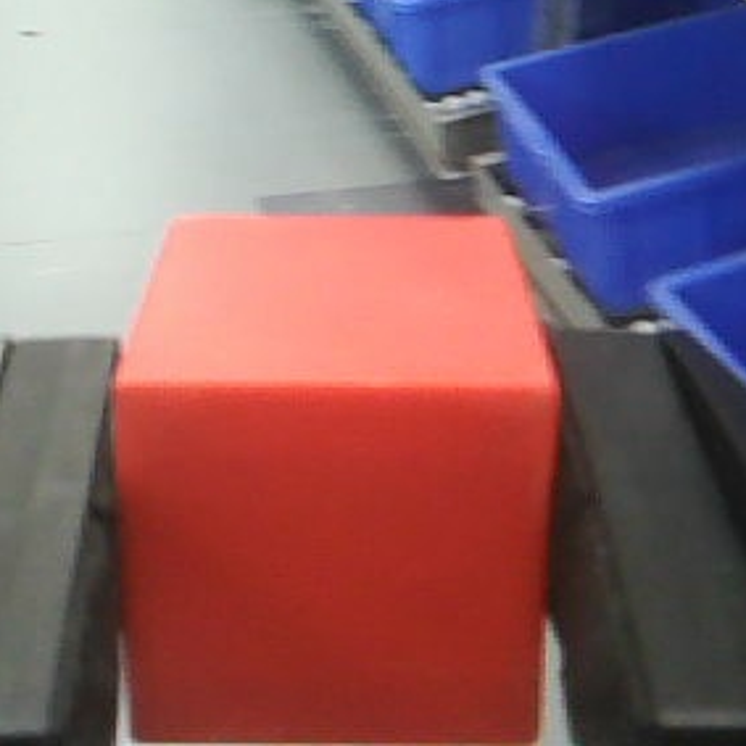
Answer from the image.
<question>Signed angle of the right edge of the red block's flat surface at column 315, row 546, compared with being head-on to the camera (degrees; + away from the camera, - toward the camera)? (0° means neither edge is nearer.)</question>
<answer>0</answer>
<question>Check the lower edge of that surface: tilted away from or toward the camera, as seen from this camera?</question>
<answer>Away from the camera.</answer>
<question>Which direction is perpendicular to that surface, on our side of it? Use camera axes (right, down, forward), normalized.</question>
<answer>x=0.05, y=0.50, z=-0.86</answer>
